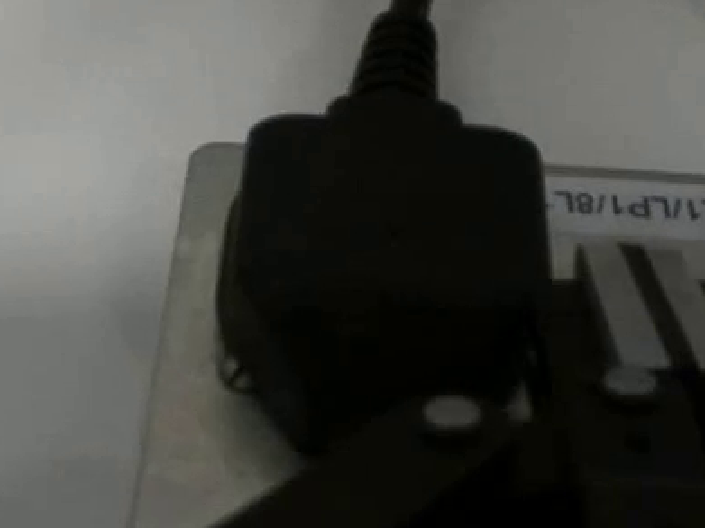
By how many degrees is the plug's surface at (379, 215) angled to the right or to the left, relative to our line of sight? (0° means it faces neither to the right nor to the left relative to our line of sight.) Right by 7 degrees
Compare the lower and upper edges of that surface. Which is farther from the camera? Upper
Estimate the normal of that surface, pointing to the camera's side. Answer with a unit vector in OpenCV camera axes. [0.08, -0.60, -0.80]
